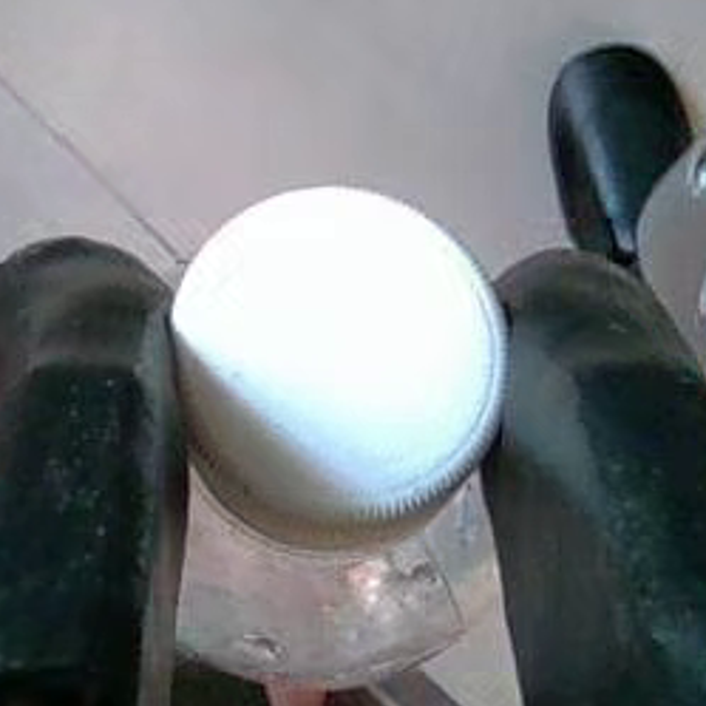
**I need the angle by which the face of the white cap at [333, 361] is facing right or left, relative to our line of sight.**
Right by 2°

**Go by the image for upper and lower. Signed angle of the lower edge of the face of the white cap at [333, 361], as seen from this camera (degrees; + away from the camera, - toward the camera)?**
-12

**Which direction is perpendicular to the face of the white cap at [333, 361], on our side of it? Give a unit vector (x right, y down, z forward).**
(0.06, -0.21, -0.98)

